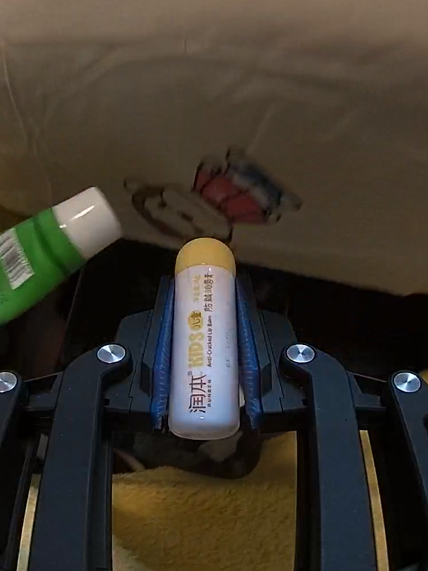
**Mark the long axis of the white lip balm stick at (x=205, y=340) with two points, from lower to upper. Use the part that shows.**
(x=205, y=441) and (x=206, y=238)

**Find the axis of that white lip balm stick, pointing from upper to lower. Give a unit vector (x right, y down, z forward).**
(0.01, 0.82, -0.57)

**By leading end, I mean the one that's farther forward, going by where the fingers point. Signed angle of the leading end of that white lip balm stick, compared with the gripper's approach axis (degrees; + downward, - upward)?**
-27

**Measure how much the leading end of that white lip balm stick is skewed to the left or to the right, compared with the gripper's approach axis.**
1 deg right.

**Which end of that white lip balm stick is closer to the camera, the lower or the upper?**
Lower.

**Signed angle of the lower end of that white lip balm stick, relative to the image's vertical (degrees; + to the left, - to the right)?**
0

